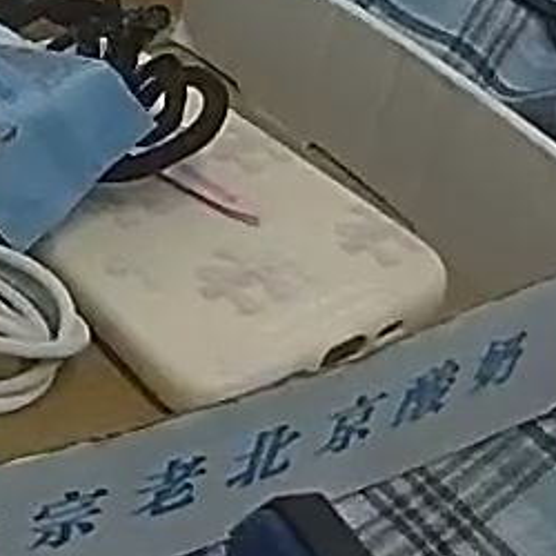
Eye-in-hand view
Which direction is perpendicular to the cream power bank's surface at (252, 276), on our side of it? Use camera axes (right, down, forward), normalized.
(0.06, -0.80, -0.60)
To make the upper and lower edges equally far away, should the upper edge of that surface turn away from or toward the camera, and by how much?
turn it 53 degrees toward the camera
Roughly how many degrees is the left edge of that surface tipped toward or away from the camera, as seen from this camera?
5 degrees toward the camera
